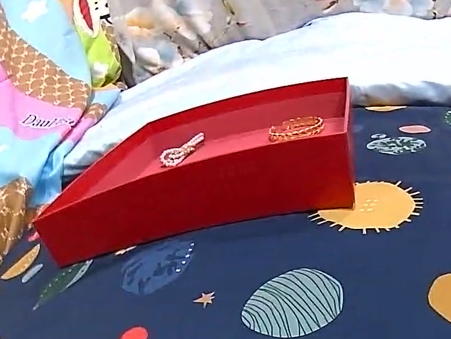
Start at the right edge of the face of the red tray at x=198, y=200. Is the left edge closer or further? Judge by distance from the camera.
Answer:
further
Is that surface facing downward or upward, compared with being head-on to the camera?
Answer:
down
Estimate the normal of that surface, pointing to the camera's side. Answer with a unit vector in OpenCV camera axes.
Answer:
(-0.23, 0.41, -0.88)
